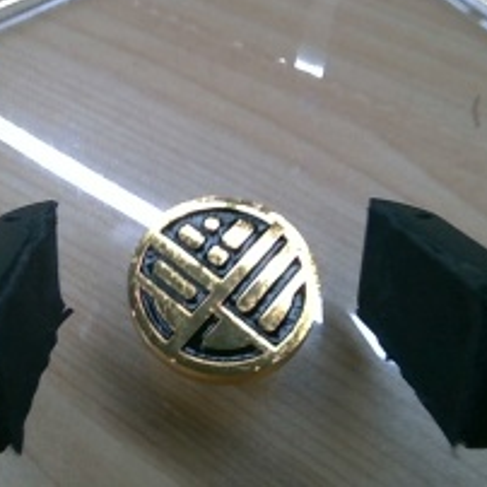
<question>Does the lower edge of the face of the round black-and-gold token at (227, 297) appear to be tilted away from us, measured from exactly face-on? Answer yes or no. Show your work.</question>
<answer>Normal (right, down, forward): x=0.09, y=-0.39, z=-0.92
Result: No</answer>
